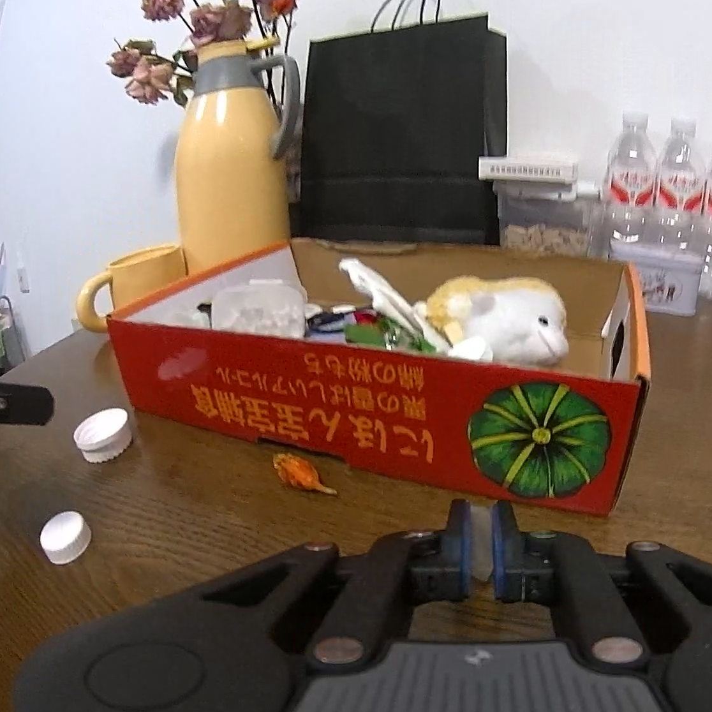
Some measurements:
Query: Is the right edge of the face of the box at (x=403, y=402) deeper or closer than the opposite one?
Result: closer
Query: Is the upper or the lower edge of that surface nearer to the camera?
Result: upper
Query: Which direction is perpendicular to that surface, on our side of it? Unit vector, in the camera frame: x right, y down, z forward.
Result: x=-0.47, y=0.43, z=-0.77
